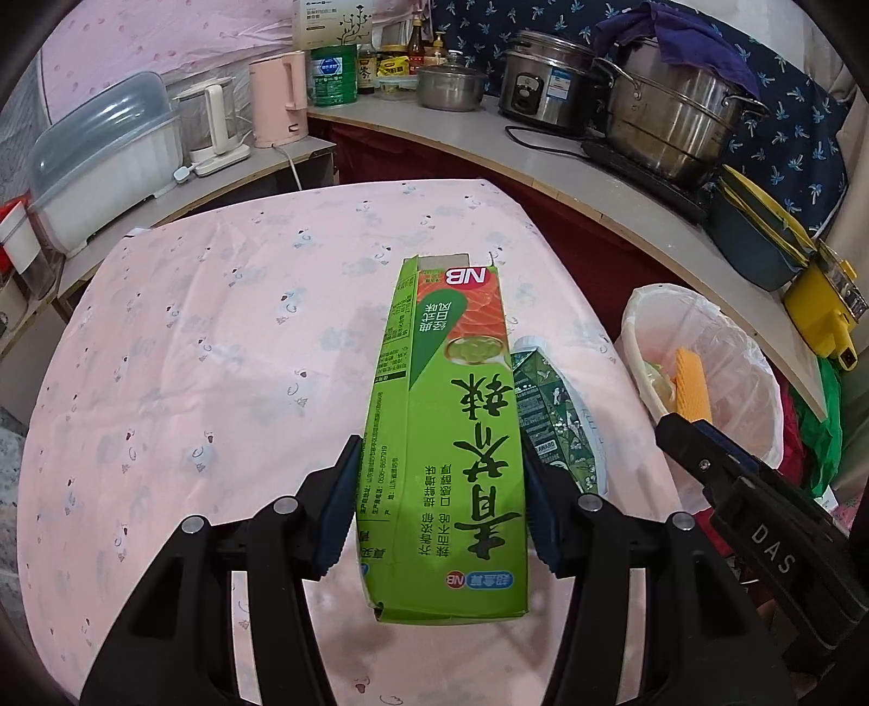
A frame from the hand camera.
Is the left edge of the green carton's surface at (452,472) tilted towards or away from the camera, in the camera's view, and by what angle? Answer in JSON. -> {"direction": "away", "degrees": 8}
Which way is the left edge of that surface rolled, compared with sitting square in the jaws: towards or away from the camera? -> away
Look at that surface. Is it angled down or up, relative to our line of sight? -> up
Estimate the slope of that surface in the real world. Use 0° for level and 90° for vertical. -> 14 deg
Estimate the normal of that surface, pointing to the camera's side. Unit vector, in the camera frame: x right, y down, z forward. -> x=-0.18, y=-0.61, z=-0.77
